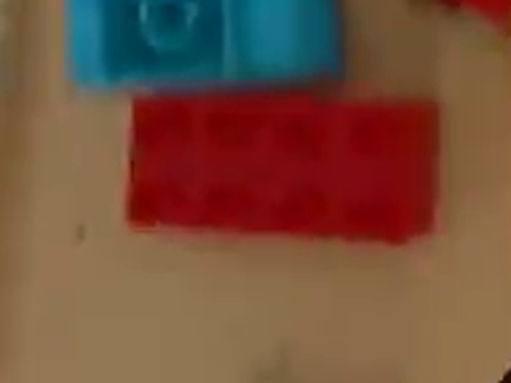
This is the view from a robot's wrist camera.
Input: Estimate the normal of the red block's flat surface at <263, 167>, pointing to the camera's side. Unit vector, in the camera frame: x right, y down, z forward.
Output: [-0.49, 0.11, -0.87]
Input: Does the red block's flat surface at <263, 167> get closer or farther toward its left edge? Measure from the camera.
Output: Farther
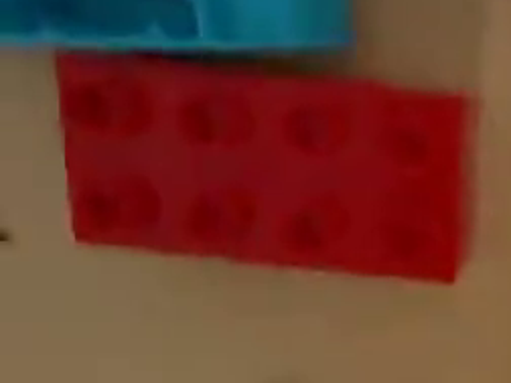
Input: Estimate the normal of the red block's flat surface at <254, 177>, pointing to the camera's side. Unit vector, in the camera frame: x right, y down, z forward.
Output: [-0.38, 0.19, -0.91]
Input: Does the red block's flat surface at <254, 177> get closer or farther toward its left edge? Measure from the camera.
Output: Farther
